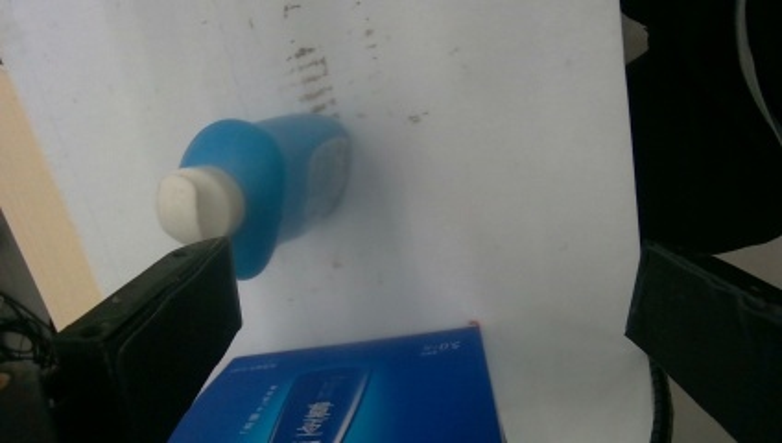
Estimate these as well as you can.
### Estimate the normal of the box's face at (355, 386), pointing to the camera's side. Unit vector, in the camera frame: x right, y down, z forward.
(-0.20, -0.96, -0.21)

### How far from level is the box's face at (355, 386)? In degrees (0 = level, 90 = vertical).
90 deg

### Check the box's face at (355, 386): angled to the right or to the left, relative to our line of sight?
left

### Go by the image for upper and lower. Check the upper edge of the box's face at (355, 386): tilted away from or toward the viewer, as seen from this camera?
away

